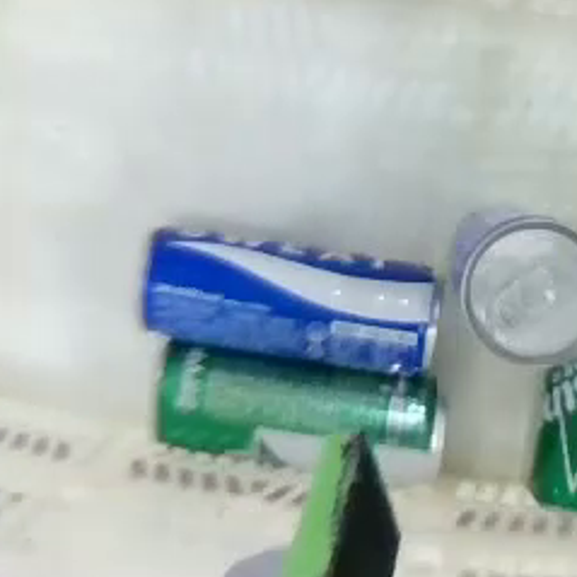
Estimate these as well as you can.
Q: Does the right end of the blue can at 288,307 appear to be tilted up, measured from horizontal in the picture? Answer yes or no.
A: no
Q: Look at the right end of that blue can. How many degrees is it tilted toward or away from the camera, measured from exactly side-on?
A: toward by 7 degrees
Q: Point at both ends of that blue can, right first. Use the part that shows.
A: 434,333 and 143,277
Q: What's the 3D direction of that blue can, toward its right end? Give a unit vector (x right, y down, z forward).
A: (0.98, 0.18, -0.13)
